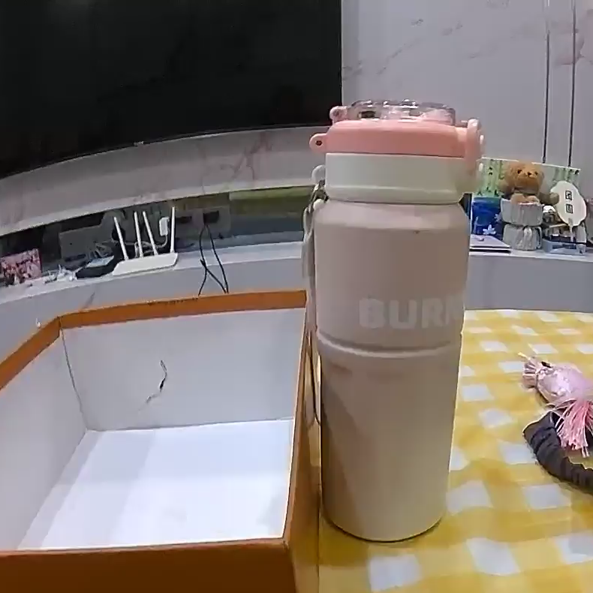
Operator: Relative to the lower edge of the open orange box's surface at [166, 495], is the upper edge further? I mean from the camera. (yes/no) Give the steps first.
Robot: Normal (right, down, forward): [-0.05, -0.96, -0.28]
Result: yes
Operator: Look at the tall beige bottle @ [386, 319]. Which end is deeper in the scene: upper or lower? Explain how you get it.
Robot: Ends: upper [393, 100]; lower [377, 542]
Axis, lower to upper (right, down, forward): [-0.03, -0.97, -0.25]
Result: the lower end
